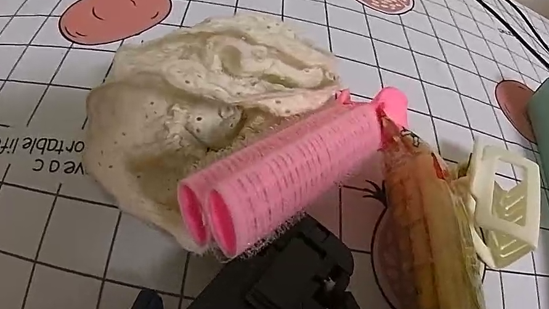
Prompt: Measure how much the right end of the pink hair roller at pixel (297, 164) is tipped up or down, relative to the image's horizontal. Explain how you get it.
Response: Ends: right (405, 96); left (189, 232)
Result: Up by 32 deg

